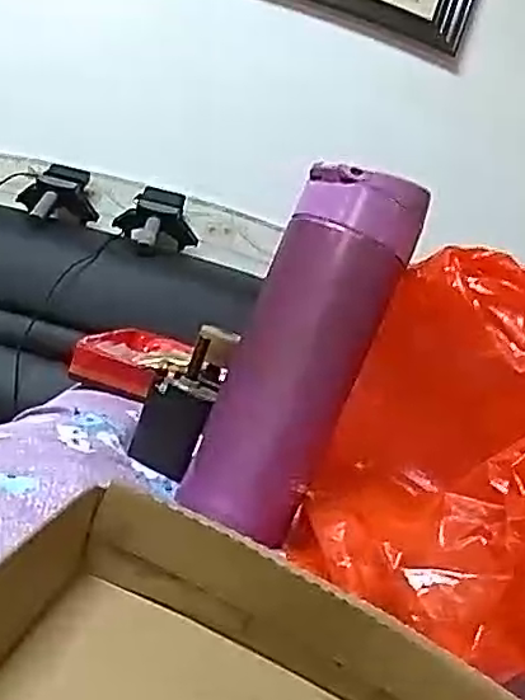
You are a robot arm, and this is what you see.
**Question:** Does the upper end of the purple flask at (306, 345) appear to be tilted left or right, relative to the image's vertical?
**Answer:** right

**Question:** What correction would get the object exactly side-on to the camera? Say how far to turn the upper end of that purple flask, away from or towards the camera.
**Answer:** turn it towards the camera by 5 deg

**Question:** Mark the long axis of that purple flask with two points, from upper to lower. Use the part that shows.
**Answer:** (382, 168) and (225, 526)

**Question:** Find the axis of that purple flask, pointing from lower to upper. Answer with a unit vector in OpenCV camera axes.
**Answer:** x=0.40, y=-0.92, z=0.05

